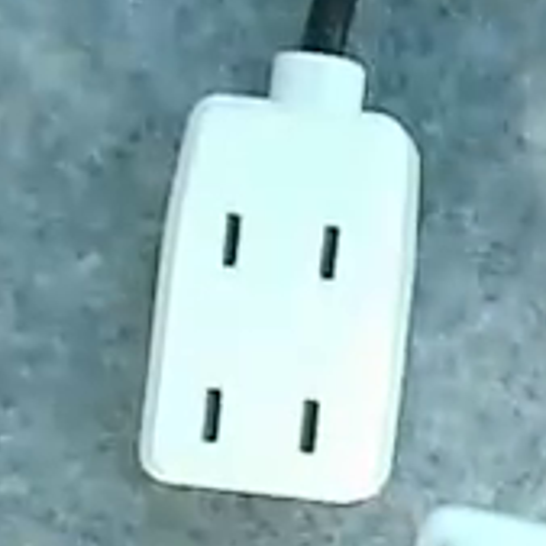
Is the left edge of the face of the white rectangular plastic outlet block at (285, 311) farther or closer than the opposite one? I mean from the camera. farther
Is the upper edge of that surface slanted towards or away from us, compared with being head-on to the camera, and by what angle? away by 3 degrees
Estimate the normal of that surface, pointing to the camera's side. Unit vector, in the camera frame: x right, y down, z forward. x=-0.16, y=-0.08, z=-0.98
